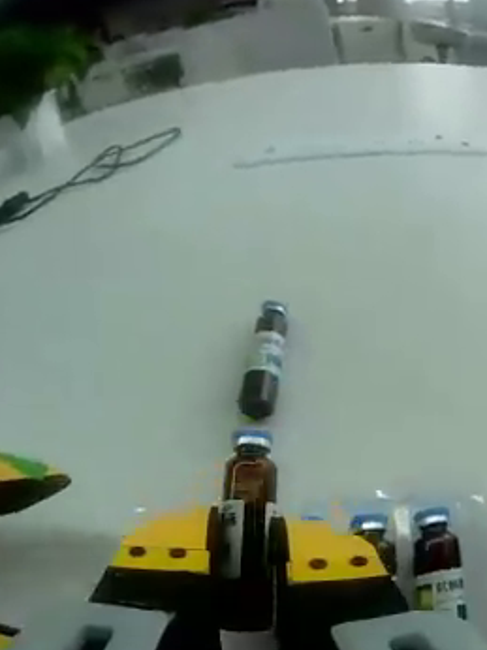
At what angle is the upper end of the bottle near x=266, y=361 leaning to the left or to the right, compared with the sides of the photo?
12 deg to the right
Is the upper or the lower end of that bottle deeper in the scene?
the upper end
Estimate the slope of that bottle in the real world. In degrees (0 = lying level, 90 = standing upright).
0 deg
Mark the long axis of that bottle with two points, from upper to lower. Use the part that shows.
x=278, y=302 and x=253, y=419
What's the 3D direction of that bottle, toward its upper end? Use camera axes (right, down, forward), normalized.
(0.20, -0.73, 0.65)
